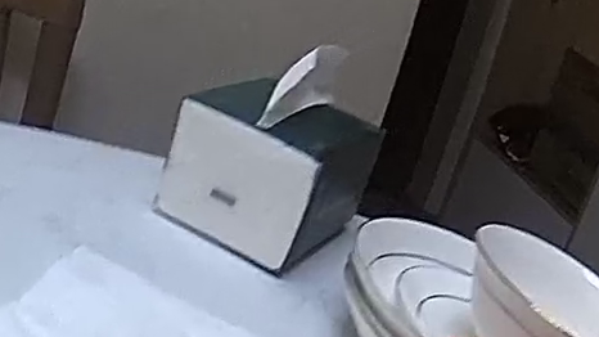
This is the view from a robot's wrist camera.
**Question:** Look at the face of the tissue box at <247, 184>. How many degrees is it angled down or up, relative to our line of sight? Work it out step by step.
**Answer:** Normal (right, down, forward): x=-0.32, y=0.17, z=-0.93
Result: down by 12°

